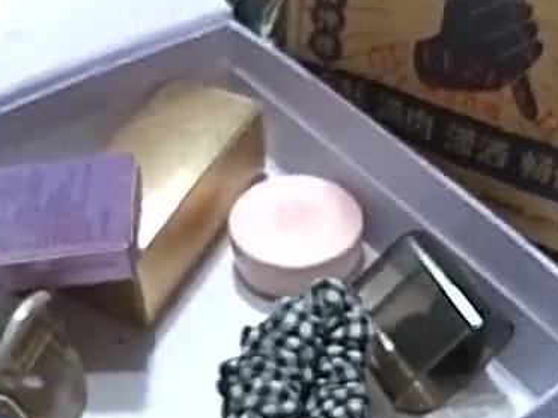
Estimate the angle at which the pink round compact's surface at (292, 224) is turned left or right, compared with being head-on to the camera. Left by 2 degrees
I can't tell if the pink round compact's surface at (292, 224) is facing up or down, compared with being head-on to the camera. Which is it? Up
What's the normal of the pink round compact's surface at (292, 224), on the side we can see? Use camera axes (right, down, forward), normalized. [-0.04, -0.71, -0.71]
